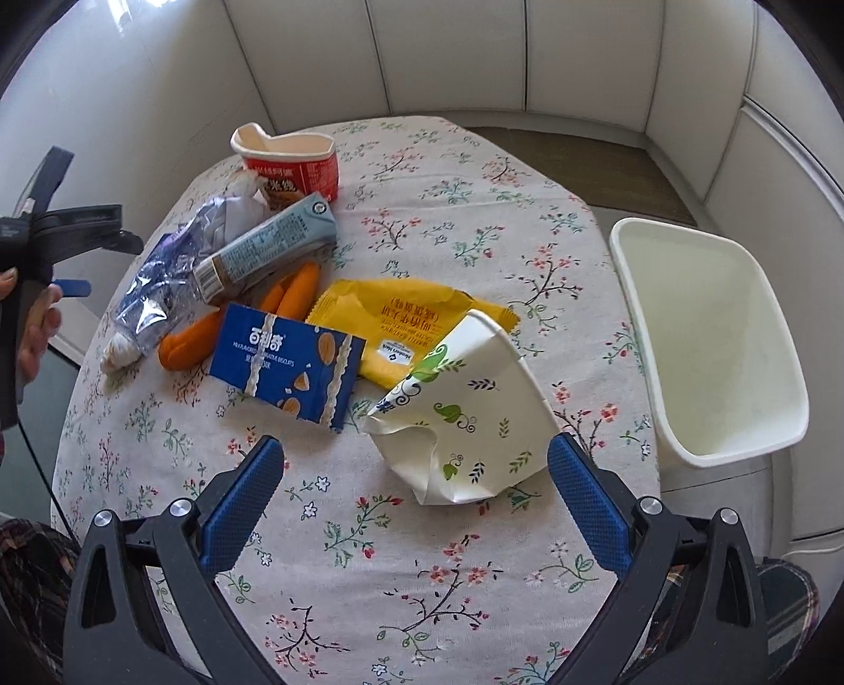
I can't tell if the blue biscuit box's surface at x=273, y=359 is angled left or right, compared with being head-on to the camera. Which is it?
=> left
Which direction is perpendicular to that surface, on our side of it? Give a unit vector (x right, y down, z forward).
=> (-0.17, -0.19, -0.97)
